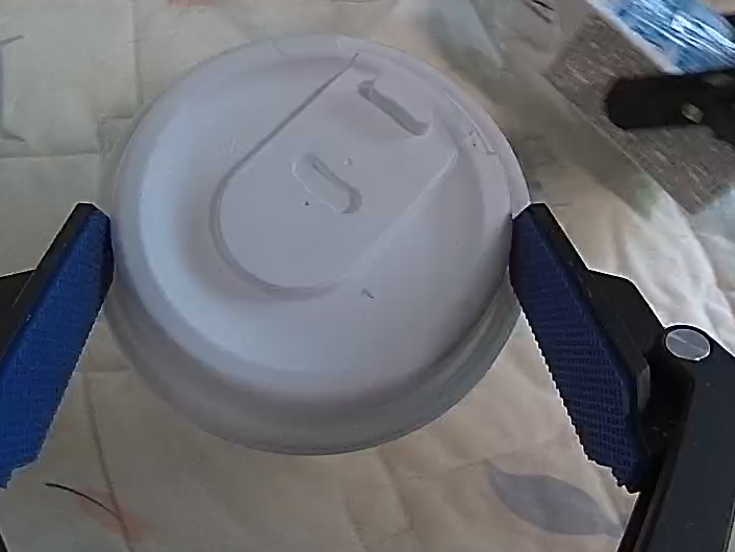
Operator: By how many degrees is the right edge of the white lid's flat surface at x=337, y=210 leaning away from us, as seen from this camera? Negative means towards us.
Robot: 4
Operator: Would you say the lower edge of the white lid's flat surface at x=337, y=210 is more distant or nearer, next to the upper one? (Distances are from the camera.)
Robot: nearer
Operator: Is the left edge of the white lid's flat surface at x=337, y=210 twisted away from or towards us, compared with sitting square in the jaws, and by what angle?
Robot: towards by 1 degree
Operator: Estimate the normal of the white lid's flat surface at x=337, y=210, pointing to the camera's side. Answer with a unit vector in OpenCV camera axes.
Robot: (0.11, -0.24, -0.97)
